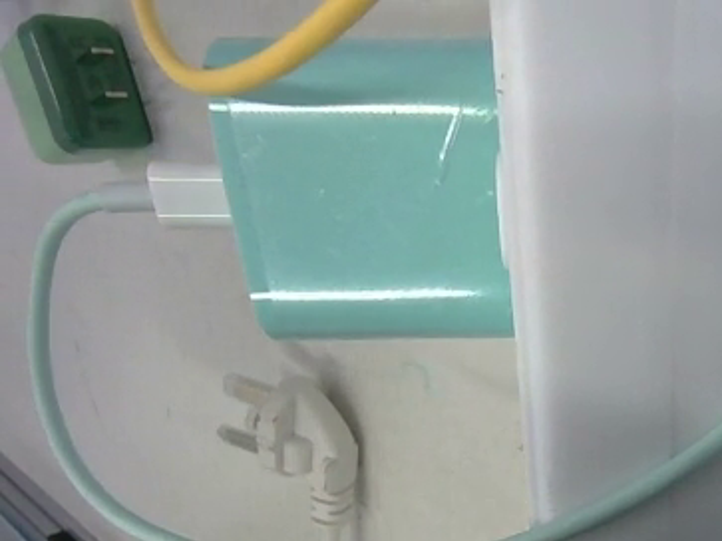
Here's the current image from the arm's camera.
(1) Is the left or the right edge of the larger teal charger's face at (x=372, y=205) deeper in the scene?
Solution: Left
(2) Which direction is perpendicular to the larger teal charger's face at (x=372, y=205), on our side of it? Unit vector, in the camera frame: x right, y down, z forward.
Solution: (-0.49, 0.07, -0.87)
